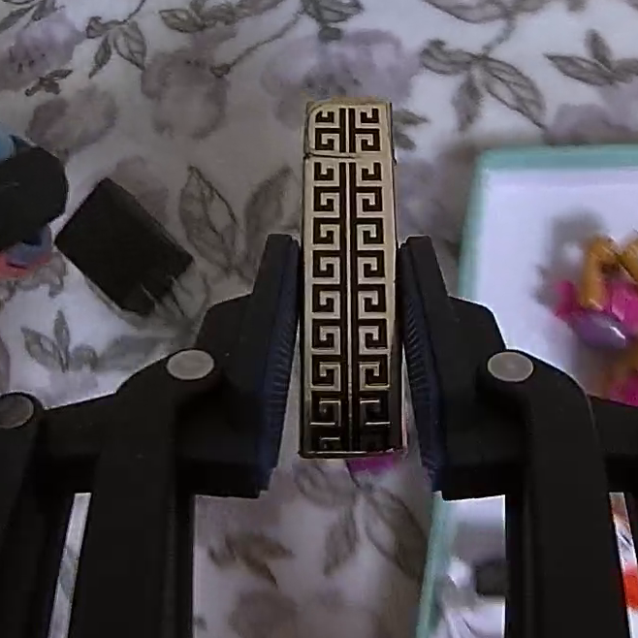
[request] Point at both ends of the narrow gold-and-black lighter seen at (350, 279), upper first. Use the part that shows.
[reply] (346, 98) and (354, 459)
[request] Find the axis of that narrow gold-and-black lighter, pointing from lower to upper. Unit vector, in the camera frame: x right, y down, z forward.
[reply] (0.00, -0.97, 0.23)
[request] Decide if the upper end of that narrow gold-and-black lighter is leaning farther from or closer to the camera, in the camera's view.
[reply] Farther from the camera
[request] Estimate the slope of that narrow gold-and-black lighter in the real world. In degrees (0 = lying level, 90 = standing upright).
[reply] 3°
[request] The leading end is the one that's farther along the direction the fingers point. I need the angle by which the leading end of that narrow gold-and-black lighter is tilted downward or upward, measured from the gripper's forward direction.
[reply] Upward by 41°
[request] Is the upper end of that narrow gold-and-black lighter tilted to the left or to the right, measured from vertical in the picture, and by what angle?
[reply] To the left by 1°
